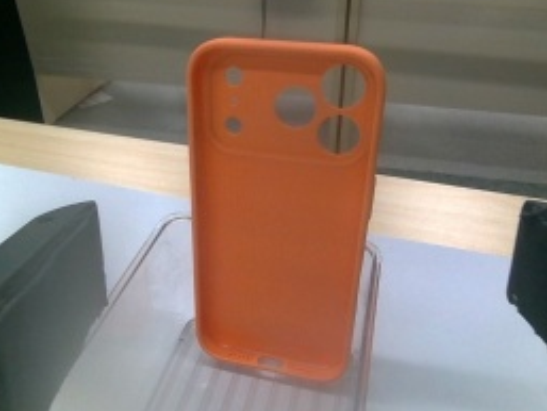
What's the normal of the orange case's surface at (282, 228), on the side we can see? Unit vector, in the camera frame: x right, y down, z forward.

x=-0.22, y=0.41, z=-0.89

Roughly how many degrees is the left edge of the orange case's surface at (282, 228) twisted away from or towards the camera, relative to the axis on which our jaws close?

away from the camera by 14 degrees

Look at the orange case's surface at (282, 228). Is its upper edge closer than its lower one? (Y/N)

Y

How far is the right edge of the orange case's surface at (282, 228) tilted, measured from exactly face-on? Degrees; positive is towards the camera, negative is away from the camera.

13

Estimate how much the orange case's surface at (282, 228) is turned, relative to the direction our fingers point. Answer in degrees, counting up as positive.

-5

